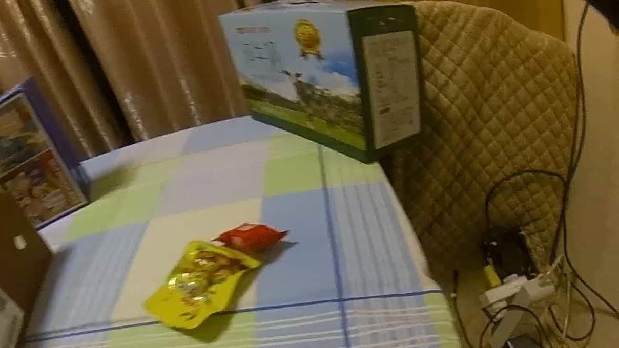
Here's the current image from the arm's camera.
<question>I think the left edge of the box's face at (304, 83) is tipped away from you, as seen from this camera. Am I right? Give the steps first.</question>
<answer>Normal (right, down, forward): [-0.76, 0.40, -0.50]
Result: Yes.</answer>
